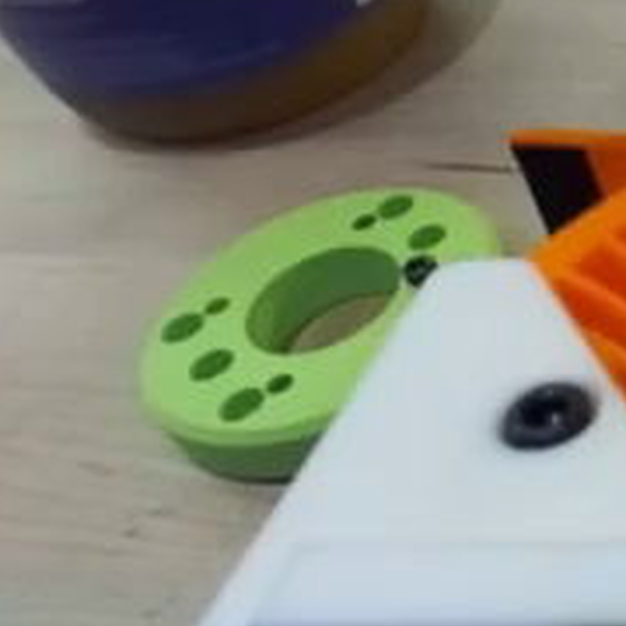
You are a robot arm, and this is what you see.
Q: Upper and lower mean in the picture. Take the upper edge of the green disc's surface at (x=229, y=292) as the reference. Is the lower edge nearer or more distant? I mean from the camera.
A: Nearer
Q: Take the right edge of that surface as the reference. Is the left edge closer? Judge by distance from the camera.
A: Nope
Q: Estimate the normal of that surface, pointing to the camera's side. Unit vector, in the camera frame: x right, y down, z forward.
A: x=-0.38, y=-0.66, z=-0.64
